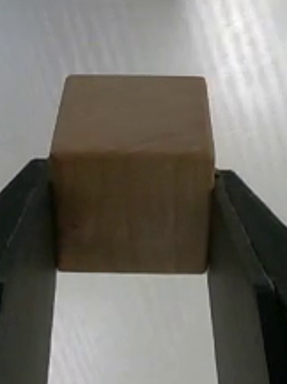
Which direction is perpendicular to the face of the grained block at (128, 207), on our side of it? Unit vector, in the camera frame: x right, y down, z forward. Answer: x=-0.01, y=0.54, z=-0.84
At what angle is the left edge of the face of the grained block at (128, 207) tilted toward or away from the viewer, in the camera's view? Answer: 2 deg away
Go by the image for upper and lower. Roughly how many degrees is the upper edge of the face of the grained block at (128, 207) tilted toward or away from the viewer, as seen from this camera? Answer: 34 deg toward
